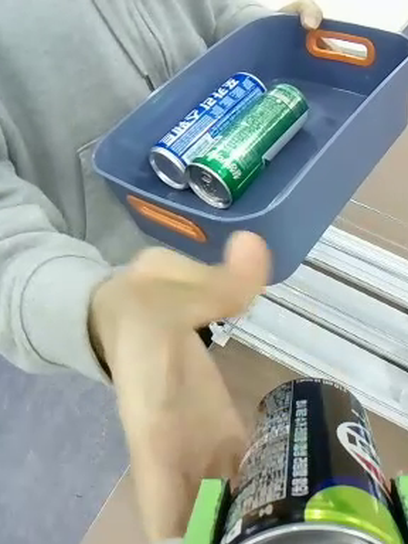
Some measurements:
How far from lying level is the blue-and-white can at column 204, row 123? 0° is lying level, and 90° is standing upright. 0 degrees
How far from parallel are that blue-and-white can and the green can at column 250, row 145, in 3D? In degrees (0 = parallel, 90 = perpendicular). 1 degree
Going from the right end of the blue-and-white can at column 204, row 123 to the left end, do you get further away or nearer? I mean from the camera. nearer
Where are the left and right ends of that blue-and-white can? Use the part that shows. column 154, row 173 and column 256, row 76
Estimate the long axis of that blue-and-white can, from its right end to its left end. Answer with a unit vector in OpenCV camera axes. [-0.60, 0.74, -0.29]
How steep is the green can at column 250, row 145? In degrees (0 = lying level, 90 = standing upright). 0 degrees
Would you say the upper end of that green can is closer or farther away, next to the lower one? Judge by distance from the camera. farther away
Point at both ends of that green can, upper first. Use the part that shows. column 301, row 93 and column 201, row 198
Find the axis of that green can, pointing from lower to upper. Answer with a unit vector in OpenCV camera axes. [0.61, -0.75, 0.27]
